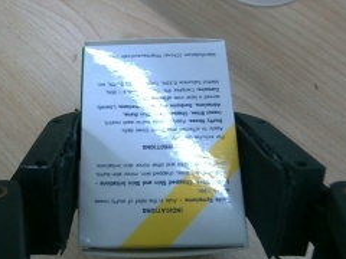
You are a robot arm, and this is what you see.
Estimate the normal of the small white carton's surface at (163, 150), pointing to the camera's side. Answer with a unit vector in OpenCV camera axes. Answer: (0.10, -0.24, -0.97)
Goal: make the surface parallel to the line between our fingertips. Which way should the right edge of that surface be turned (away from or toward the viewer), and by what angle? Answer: turn it away from the viewer by 2°
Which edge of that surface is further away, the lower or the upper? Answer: the upper edge
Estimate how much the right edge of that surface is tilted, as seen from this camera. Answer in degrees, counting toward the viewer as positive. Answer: -4
